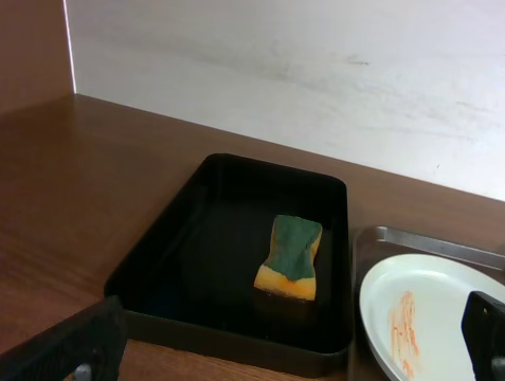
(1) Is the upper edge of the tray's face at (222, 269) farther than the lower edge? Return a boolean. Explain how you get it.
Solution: Normal (right, down, forward): (0.12, -0.85, -0.51)
Result: True
